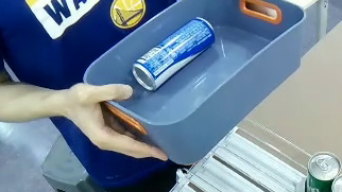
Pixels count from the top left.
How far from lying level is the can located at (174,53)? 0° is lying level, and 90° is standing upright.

4°

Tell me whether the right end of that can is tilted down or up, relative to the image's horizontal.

up

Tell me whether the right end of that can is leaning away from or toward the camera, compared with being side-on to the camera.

away

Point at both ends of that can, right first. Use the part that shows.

(212,26) and (137,81)

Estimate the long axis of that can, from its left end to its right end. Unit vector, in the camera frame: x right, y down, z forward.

x=0.72, y=-0.60, z=0.35

